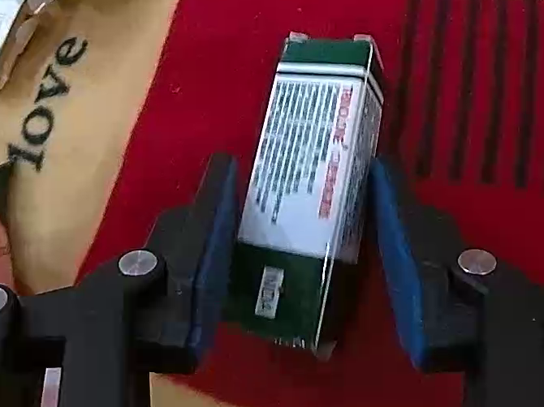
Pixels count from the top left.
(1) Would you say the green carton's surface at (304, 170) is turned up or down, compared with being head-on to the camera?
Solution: Up
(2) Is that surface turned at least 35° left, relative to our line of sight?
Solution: Nope
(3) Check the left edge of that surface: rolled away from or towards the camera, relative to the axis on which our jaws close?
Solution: Away
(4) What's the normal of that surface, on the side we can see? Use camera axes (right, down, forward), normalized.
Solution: x=-0.33, y=-0.23, z=-0.91
